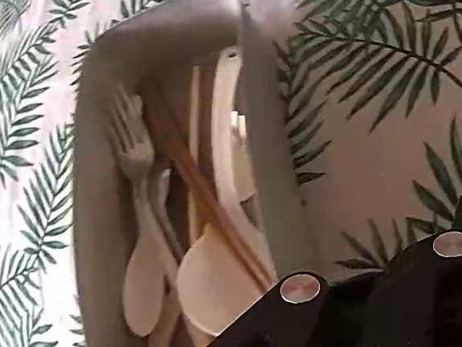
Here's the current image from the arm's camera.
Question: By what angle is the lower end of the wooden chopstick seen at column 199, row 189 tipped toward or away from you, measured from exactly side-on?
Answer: toward by 47°

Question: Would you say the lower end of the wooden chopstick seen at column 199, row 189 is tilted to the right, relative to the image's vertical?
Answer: yes

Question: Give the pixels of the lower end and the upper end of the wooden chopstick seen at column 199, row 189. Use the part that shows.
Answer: column 270, row 288 and column 141, row 84

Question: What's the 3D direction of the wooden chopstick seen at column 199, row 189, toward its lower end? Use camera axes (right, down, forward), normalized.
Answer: (0.44, 0.58, -0.68)

